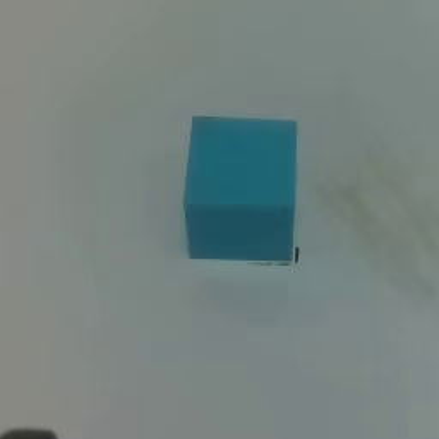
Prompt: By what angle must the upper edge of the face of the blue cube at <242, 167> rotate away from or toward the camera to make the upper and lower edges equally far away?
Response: turn it 36° toward the camera

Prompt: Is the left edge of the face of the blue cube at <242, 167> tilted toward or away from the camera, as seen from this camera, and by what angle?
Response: 3° away

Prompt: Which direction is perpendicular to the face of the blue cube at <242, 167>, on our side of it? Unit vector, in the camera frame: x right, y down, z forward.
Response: (-0.06, -0.54, -0.84)

